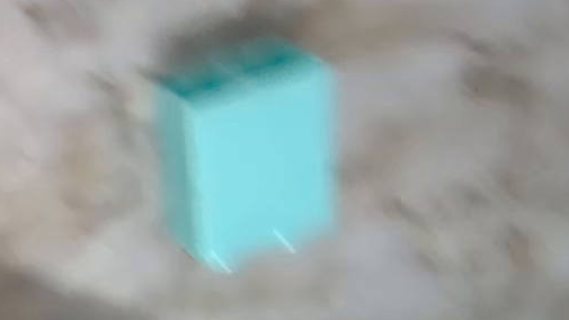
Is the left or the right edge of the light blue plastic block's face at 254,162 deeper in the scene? Right.
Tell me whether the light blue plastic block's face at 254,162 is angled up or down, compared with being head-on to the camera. Down.
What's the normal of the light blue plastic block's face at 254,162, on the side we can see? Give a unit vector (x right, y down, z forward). (0.60, 0.40, -0.69)
